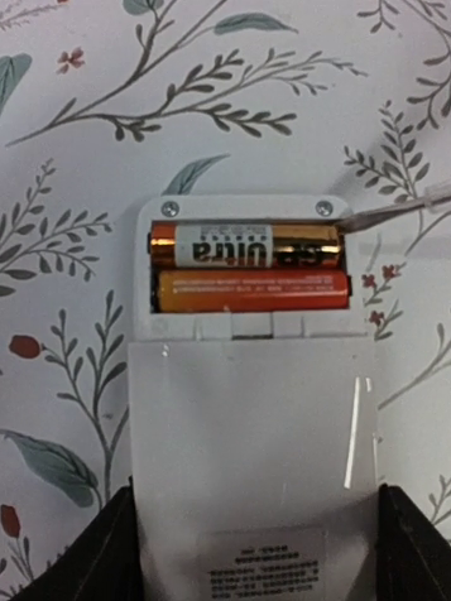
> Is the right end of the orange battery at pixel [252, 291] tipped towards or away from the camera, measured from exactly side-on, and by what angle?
5 degrees away
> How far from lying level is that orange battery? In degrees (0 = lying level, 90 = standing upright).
2 degrees
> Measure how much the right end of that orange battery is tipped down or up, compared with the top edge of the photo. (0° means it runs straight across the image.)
1 degree down
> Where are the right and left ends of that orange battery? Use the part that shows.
[349, 292] and [156, 289]
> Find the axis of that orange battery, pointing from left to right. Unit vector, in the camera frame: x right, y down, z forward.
(1.00, 0.02, 0.02)
